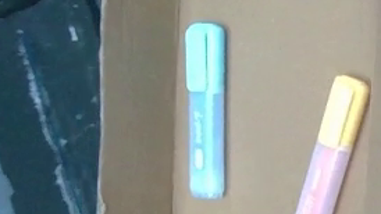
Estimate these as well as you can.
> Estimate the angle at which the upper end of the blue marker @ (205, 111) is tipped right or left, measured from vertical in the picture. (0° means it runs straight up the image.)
0°
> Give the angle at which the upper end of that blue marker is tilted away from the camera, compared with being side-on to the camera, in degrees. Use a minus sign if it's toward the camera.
-5
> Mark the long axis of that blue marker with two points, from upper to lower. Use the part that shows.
(205, 23) and (206, 198)
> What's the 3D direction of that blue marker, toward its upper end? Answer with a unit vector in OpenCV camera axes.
[0.02, -1.00, -0.07]
